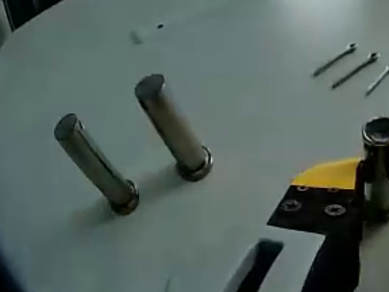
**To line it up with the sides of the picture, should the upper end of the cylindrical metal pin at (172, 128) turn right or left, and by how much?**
turn it 32 degrees right

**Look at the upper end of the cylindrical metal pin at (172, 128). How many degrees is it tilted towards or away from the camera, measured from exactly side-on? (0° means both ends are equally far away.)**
39 degrees towards

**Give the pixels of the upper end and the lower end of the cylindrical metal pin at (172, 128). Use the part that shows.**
(144, 78) and (205, 175)

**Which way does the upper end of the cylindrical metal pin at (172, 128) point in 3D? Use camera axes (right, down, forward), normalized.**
[-0.41, -0.61, -0.68]

